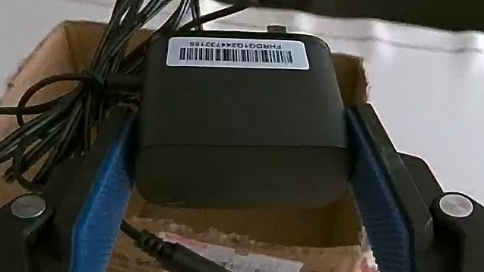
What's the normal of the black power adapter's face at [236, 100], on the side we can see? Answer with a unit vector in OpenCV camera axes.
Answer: (0.07, -0.51, -0.86)
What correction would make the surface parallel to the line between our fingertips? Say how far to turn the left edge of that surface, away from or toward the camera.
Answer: Turn it 4° away from the camera
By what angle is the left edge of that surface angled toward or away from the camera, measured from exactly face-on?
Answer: 4° toward the camera
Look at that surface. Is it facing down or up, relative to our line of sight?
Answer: Up
